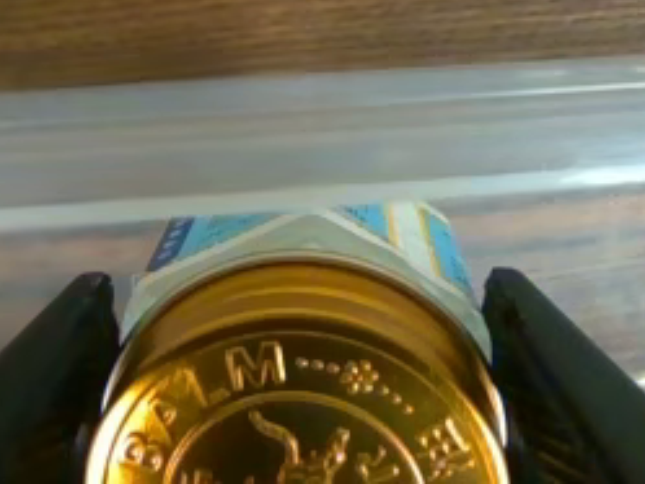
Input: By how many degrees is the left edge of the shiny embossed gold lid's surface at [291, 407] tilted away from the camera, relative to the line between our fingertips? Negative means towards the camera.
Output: 0
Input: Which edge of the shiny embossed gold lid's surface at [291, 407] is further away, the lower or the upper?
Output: Lower.
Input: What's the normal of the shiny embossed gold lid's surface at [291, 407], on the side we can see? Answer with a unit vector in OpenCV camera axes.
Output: (0.01, 0.27, -0.96)
